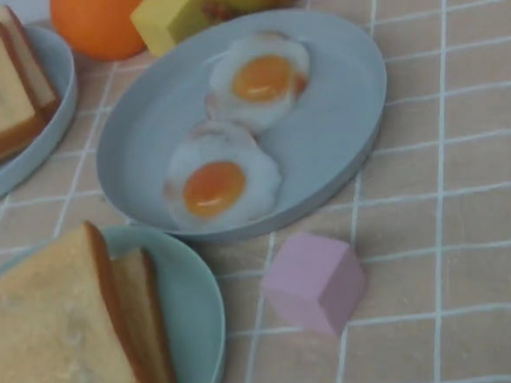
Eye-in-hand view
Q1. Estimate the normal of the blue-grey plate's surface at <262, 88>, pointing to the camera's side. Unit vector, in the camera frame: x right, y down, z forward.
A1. x=-0.31, y=-0.64, z=-0.70

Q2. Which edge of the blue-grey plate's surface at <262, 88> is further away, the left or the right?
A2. left

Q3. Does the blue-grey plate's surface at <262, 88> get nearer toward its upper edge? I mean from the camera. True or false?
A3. false

